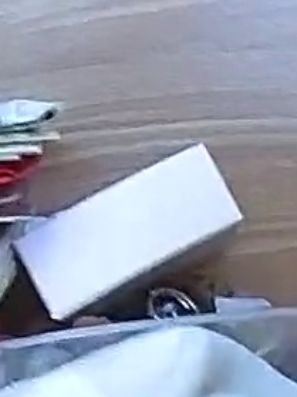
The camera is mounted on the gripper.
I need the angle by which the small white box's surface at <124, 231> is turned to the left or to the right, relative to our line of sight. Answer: left by 1 degree
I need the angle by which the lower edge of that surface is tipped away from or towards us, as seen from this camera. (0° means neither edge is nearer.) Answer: towards by 7 degrees
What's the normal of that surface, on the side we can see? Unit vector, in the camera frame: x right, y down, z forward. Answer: [0.00, -0.16, -0.99]
